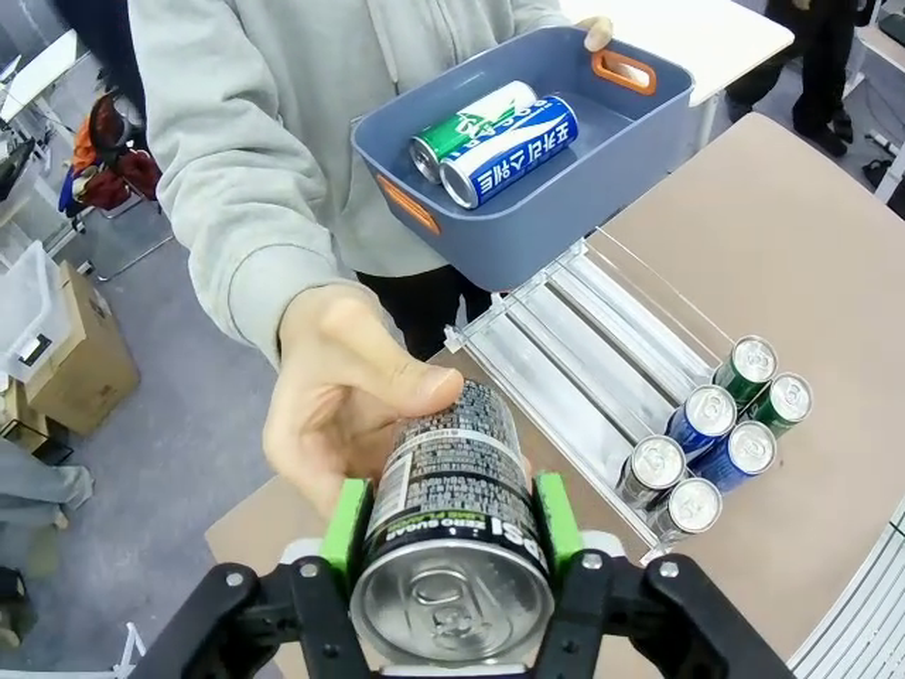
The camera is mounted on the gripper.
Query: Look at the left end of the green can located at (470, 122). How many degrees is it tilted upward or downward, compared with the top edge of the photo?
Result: 32 degrees downward.
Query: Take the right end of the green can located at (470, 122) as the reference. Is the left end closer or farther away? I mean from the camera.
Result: Closer.
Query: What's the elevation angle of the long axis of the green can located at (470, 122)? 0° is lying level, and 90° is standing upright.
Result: 1 degree.
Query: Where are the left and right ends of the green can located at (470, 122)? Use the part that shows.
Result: (411, 160) and (530, 86)
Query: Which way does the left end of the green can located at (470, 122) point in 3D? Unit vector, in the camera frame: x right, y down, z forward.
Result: [-0.77, 0.62, -0.17]
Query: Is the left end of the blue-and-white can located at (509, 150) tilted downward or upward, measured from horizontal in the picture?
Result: Downward.
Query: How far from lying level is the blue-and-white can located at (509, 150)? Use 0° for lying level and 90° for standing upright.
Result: 1 degree.
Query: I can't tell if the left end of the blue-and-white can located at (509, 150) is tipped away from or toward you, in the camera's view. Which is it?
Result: Toward me.
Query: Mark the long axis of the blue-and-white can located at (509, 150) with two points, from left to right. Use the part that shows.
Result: (447, 192) and (572, 109)
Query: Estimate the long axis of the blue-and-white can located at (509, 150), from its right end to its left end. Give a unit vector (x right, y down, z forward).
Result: [-0.77, 0.62, -0.16]
